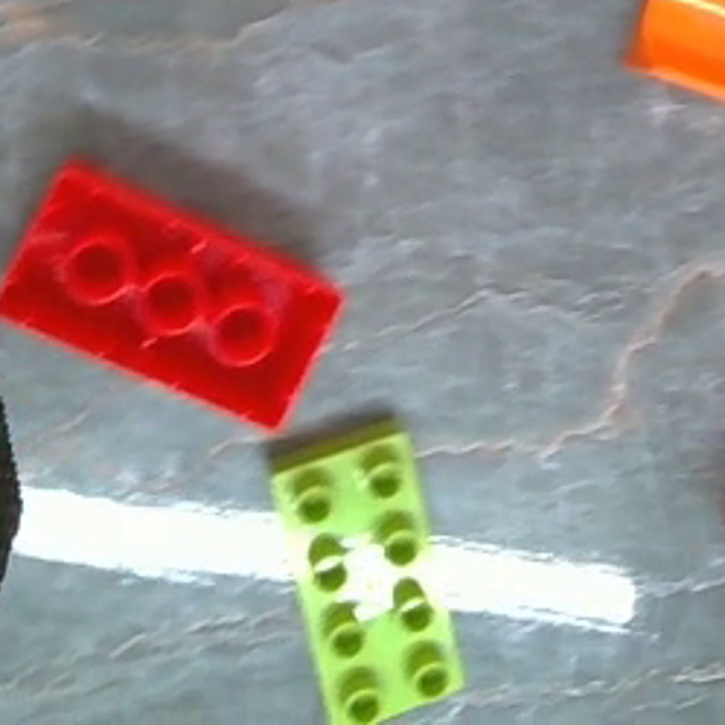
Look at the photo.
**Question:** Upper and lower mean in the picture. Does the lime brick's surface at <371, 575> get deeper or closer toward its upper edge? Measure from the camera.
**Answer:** Closer.

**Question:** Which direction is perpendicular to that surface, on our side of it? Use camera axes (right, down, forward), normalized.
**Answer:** [0.19, 0.29, -0.94]

